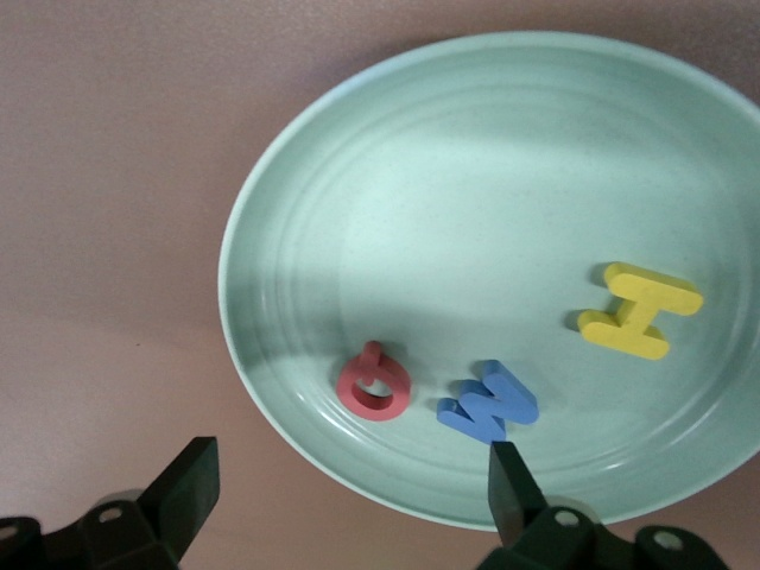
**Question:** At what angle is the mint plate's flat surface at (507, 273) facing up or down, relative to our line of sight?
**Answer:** 27 degrees down

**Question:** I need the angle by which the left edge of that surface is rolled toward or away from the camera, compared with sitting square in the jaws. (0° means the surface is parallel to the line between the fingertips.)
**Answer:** 11 degrees away from the camera

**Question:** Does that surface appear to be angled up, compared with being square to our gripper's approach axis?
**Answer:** No

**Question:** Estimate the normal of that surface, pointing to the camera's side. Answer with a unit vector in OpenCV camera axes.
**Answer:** (-0.19, 0.48, -0.86)

